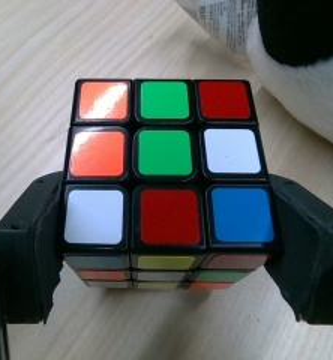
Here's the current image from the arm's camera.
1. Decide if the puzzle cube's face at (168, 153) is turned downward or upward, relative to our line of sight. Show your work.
Normal (right, down, forward): x=0.05, y=-0.42, z=-0.90
Result: Up
